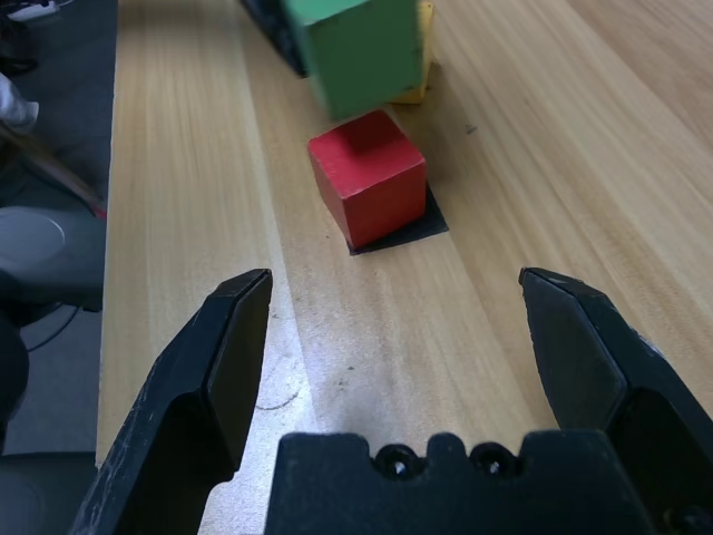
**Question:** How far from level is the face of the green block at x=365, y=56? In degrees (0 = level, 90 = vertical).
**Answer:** 78 degrees

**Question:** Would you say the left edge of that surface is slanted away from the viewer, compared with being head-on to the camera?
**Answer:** no

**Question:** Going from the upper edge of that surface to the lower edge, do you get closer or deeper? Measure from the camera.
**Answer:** deeper

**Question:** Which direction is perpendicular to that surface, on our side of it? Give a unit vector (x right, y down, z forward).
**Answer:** (0.26, 0.69, -0.67)

